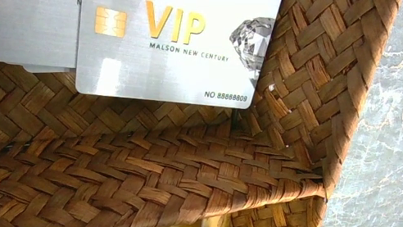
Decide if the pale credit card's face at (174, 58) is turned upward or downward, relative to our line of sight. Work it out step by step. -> Normal (right, down, forward): (0.50, 0.31, -0.81)
Result: Downward
